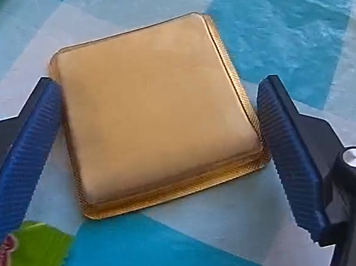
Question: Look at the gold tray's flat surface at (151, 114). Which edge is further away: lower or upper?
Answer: upper

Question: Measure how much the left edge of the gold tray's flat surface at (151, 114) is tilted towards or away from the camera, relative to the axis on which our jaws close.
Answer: away by 3 degrees

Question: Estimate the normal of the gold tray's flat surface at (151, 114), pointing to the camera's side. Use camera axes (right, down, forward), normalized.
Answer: (-0.02, -0.29, -0.96)

